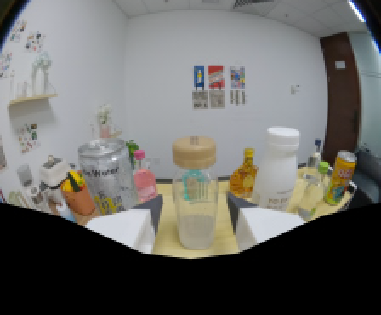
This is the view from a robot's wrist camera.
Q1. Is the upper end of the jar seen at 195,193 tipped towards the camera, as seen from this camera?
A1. Yes.

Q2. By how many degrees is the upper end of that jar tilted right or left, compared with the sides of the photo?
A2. 2 degrees left.

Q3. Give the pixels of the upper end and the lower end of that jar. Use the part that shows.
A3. 193,137 and 197,248

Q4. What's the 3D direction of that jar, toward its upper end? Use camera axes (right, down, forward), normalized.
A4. x=-0.04, y=-0.94, z=-0.34

